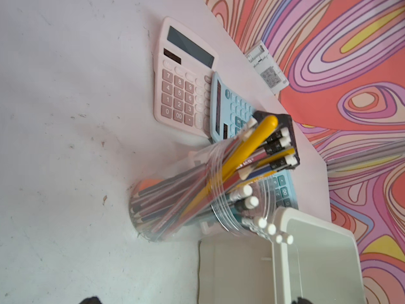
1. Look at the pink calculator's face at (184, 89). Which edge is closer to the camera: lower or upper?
lower
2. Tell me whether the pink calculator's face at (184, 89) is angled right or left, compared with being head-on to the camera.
right
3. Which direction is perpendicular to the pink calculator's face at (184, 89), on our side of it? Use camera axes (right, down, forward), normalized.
[0.71, -0.14, -0.69]
